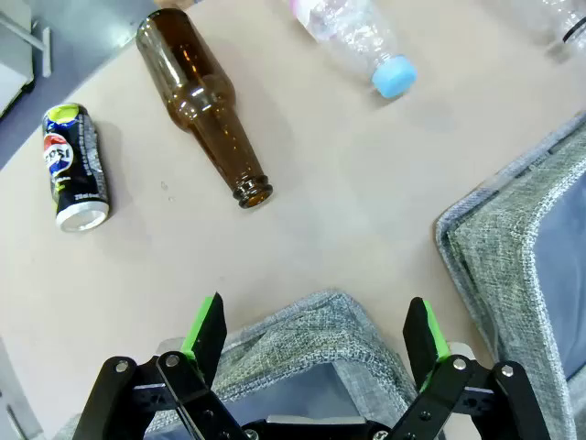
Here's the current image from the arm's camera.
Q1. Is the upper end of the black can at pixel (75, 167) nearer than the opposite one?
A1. No.

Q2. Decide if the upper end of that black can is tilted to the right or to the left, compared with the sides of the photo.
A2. Left.

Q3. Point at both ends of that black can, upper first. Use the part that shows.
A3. (66, 103) and (89, 229)

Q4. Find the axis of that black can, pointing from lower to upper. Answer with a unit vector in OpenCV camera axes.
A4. [-0.38, -0.92, 0.10]

